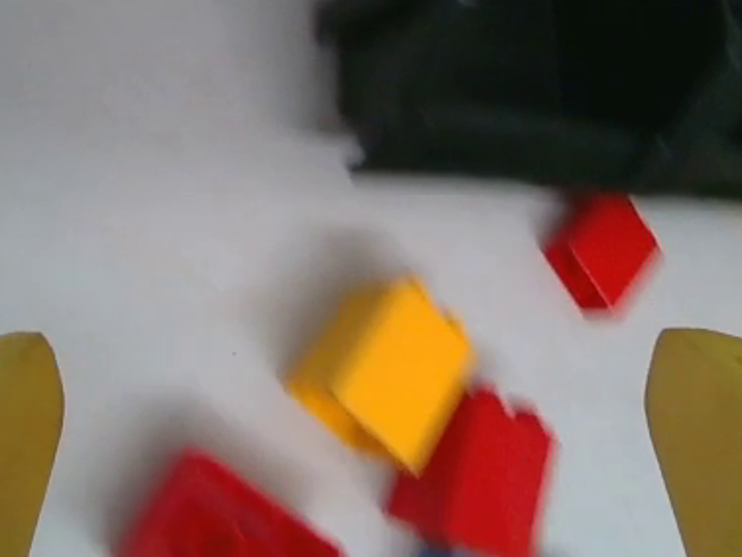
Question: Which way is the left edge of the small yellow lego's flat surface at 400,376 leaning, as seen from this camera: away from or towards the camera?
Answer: Towards

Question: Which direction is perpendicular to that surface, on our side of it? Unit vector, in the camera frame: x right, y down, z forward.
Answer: x=0.52, y=-0.07, z=-0.85

